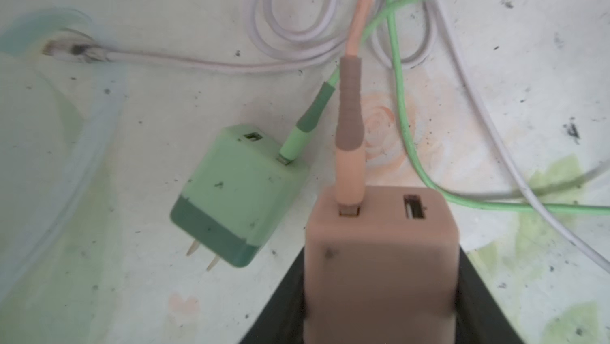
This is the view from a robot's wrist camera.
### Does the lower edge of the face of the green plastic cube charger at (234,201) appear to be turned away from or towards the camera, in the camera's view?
away from the camera

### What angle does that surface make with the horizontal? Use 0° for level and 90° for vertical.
3°

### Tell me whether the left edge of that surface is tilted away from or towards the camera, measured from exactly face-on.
away from the camera

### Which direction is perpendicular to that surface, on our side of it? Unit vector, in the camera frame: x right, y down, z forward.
x=-0.25, y=0.24, z=-0.94

